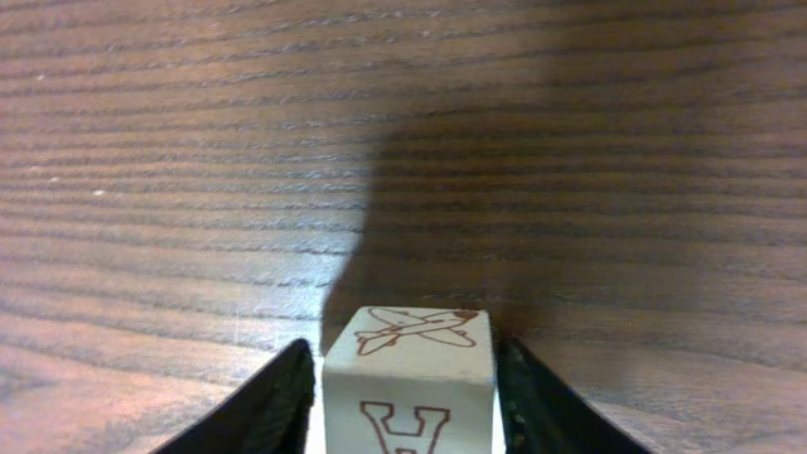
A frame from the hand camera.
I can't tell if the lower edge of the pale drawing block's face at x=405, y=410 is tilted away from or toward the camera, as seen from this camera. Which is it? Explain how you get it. Normal (right, down, forward): [-0.13, 0.19, -0.97]
Result: away from the camera
